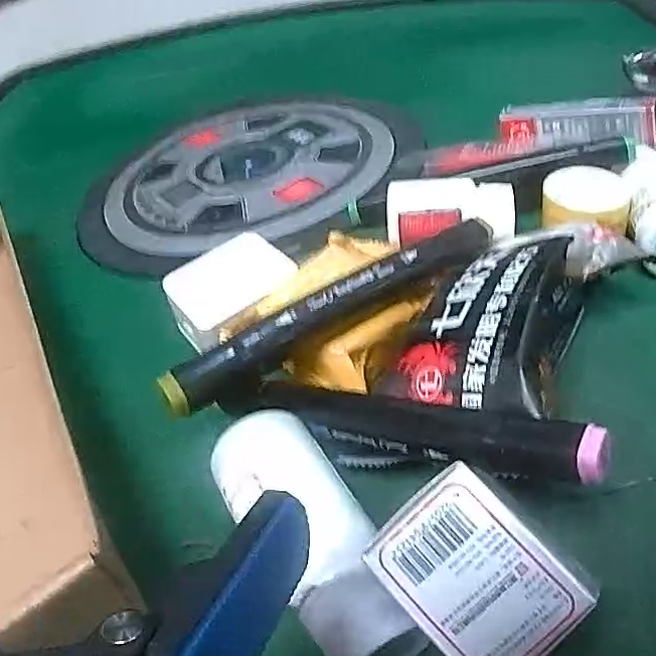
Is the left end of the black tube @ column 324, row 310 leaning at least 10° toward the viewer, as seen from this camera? Yes
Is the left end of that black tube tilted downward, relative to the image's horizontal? Yes
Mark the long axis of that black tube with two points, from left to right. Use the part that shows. column 164, row 398 and column 489, row 228
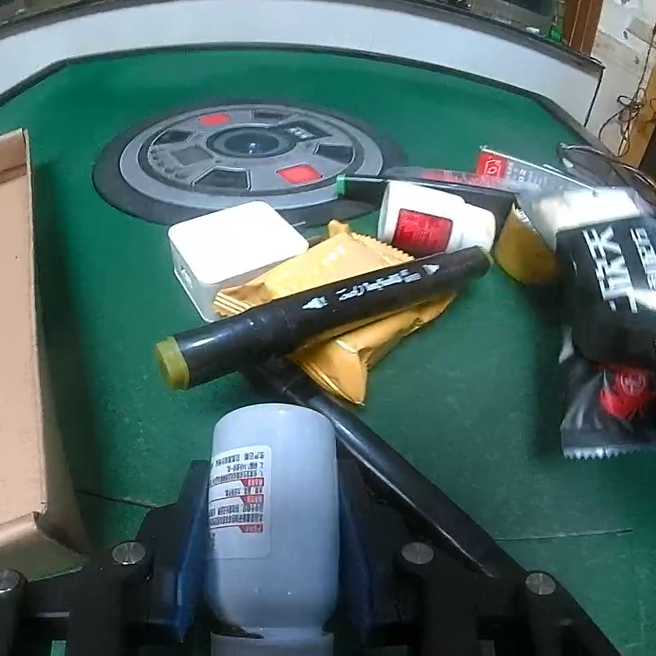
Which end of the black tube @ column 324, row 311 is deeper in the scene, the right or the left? Right
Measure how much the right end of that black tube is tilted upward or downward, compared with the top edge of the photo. Up by 19°
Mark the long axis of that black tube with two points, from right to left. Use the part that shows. column 488, row 256 and column 161, row 371
